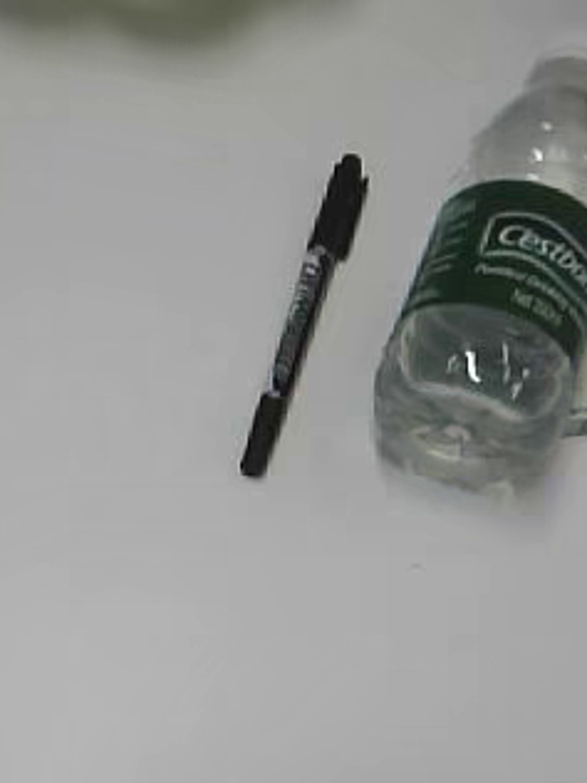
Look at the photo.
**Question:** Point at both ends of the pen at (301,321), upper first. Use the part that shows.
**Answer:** (358,156) and (247,477)

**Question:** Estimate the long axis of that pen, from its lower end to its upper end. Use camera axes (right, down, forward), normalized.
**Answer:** (0.26, -0.78, 0.57)

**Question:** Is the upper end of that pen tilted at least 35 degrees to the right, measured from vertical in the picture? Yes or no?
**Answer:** no

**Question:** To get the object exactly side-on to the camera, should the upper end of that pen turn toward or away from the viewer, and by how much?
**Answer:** turn it 39 degrees toward the viewer

